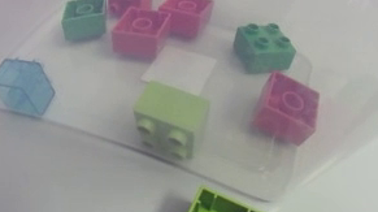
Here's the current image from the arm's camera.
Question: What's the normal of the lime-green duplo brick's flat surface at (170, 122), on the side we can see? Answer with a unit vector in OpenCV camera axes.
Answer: [-0.37, 0.75, -0.55]

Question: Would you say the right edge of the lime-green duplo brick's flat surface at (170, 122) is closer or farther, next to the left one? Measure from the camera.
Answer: Closer.

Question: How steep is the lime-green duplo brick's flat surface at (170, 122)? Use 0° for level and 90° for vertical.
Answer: 85°.

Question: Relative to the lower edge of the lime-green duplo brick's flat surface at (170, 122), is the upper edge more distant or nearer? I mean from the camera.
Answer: Nearer.

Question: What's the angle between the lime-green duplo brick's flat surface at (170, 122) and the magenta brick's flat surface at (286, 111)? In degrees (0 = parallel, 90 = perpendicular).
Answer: 2°.

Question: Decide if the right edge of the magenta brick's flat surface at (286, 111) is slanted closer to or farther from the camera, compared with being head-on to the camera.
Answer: Closer to the camera.

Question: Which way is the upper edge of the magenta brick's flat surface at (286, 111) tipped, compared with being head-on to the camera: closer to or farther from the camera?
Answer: Closer to the camera.

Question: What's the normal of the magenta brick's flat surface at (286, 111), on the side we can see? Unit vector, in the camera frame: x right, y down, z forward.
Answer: [-0.36, 0.77, -0.53]

